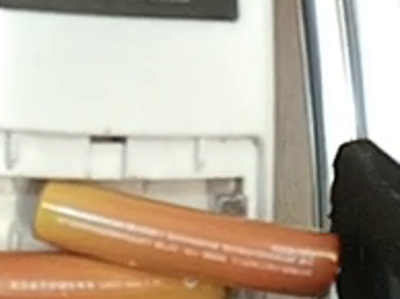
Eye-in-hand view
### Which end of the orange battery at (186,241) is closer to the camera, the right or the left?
left

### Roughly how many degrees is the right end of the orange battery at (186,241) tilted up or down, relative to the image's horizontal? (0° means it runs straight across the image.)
down by 11 degrees

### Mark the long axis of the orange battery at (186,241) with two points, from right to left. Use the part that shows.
(338,264) and (37,207)

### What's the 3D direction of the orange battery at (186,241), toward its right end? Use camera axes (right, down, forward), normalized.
[0.95, 0.22, 0.24]

